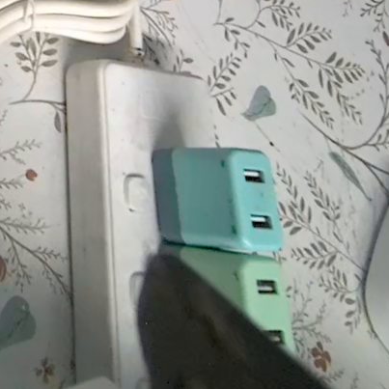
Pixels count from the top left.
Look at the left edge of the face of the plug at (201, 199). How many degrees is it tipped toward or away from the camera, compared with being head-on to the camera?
Away by 40 degrees.
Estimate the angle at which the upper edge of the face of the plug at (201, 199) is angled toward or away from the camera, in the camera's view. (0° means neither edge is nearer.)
Toward by 1 degree.
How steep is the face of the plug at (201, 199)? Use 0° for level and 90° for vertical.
90 degrees.
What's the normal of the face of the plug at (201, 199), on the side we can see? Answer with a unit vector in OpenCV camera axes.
(-0.65, 0.01, -0.76)
